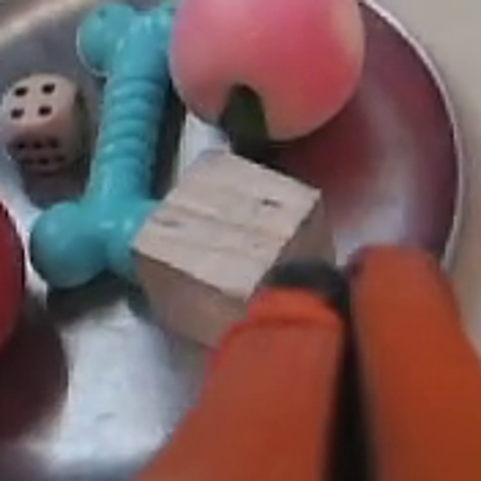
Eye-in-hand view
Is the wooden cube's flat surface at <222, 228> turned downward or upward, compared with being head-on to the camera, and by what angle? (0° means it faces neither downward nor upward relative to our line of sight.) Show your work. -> Normal (right, down, forward): [-0.17, -0.61, -0.77]
Result: Up by 39 degrees.
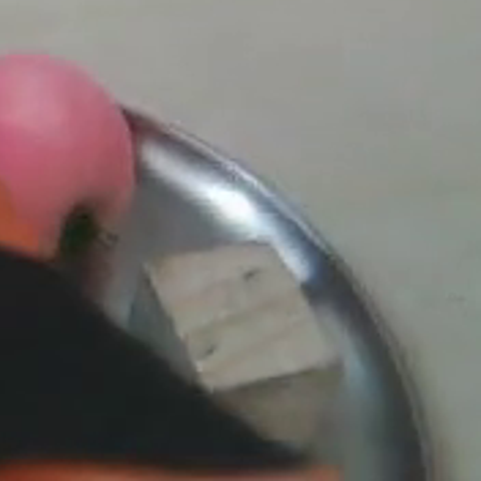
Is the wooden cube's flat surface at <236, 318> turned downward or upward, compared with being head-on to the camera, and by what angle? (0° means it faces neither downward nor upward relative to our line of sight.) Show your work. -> Normal (right, down, forward): [0.22, -0.65, -0.73]
Result: Up by 39 degrees.
